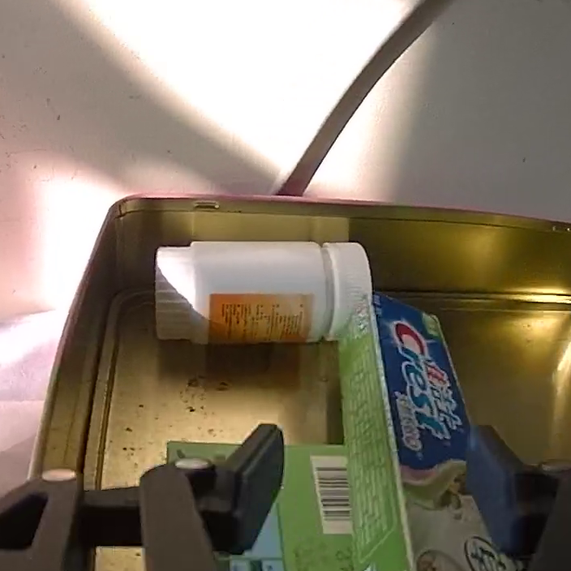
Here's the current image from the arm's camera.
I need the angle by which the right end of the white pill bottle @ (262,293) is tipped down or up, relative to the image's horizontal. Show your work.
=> Ends: right (371,285); left (153,300)
Result: up by 4°
